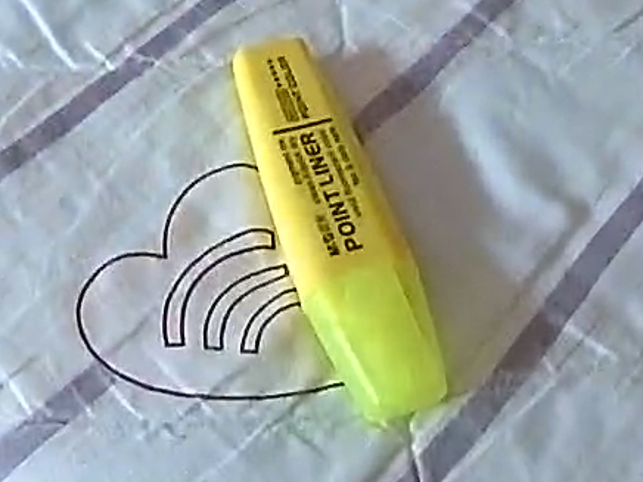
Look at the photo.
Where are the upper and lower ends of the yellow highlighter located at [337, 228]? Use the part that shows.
[265, 39] and [410, 415]
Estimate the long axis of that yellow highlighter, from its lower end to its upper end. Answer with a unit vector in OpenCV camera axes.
[-0.30, -0.82, 0.50]
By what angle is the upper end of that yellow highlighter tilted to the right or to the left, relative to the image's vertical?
left by 21°
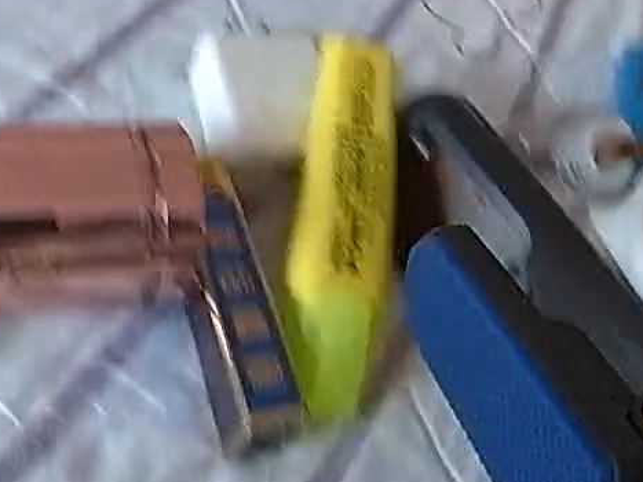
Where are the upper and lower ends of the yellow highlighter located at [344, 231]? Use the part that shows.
[355, 36] and [322, 423]
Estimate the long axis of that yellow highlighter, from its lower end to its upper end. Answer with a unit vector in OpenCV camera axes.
[0.07, -0.93, 0.37]
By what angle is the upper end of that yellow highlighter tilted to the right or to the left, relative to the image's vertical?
right by 5°
